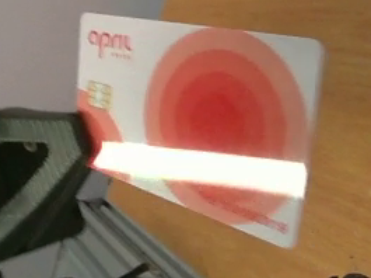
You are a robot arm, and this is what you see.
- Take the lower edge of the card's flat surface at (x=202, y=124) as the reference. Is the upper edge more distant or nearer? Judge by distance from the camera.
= Nearer.
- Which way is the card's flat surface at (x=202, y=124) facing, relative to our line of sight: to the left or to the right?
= Left.
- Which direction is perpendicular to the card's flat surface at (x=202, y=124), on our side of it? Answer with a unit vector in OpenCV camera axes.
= [-0.61, 0.14, -0.78]
